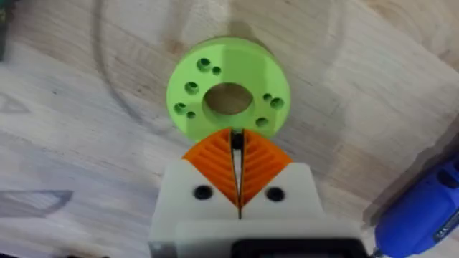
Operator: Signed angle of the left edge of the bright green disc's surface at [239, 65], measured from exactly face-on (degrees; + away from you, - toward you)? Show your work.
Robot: Normal (right, down, forward): [-0.03, 0.56, -0.83]
Result: 0
